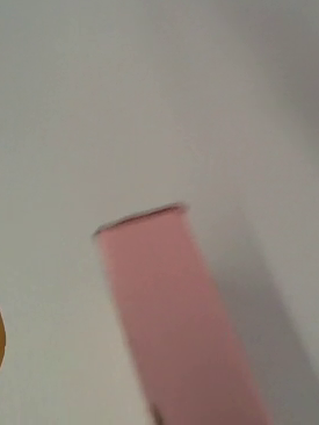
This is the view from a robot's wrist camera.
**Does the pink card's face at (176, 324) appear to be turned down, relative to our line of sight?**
no

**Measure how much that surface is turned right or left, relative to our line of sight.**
right by 3 degrees

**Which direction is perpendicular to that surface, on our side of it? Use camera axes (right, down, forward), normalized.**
[0.02, -0.42, -0.91]

